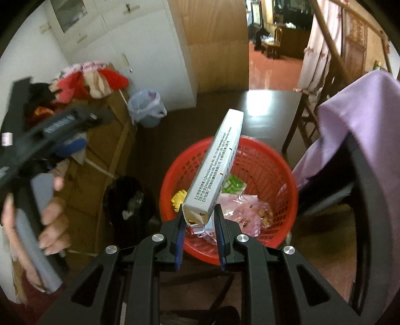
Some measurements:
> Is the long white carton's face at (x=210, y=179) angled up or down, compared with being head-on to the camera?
Up
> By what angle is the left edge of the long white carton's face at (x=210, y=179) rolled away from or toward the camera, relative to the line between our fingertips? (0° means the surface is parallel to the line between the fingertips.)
Toward by 3°
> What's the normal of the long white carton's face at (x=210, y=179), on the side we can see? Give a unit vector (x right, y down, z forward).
x=0.04, y=-0.62, z=-0.78
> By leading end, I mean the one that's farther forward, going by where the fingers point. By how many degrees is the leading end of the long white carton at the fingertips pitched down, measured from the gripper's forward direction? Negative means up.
-41
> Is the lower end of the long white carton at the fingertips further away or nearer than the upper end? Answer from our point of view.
Nearer
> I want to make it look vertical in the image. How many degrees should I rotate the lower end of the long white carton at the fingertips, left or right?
Turn it right by 23°
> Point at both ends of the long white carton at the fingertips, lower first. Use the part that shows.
(x=187, y=230) and (x=238, y=110)
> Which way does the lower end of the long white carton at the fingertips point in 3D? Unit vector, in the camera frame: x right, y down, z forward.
x=-0.37, y=0.74, z=-0.56
